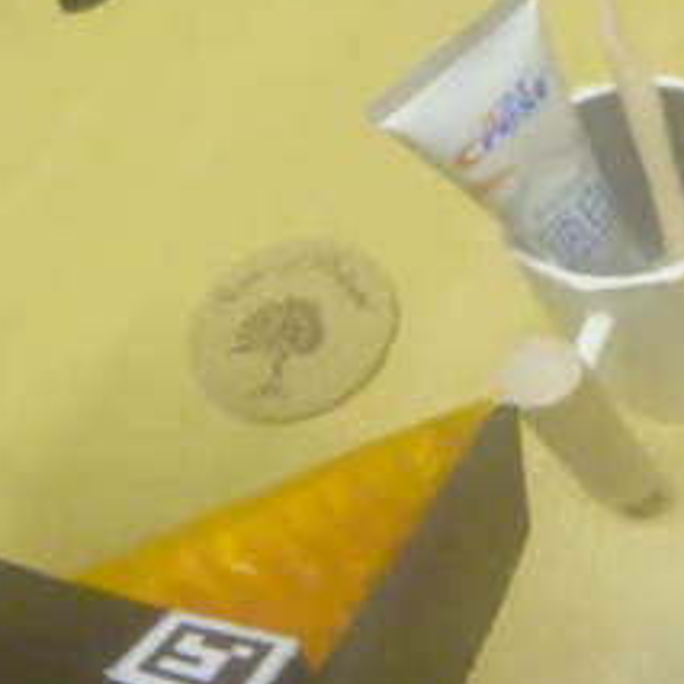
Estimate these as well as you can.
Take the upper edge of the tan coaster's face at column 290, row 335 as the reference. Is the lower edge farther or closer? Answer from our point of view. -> closer
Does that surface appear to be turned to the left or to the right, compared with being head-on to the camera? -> left
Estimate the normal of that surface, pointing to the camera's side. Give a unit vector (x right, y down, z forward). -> x=-0.43, y=-0.46, z=-0.77
